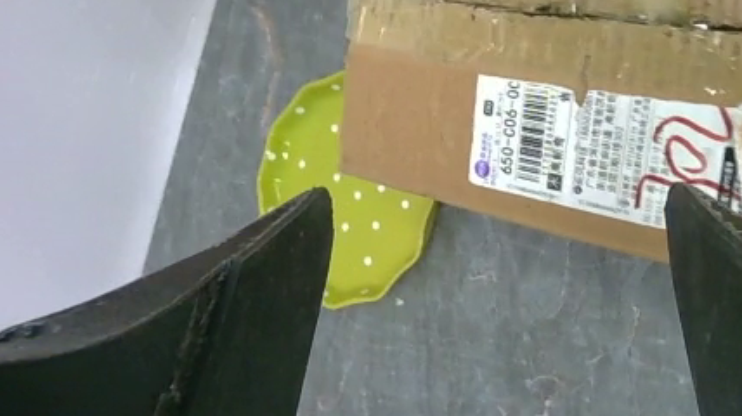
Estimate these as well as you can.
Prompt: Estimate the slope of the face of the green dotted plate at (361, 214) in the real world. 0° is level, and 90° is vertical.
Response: 2°

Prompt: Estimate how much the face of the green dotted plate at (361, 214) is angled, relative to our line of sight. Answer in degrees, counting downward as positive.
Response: 2

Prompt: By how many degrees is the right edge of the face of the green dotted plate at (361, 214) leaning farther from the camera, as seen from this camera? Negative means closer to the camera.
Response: -40

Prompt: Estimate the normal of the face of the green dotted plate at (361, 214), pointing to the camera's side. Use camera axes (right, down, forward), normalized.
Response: (-0.64, 0.02, -0.77)

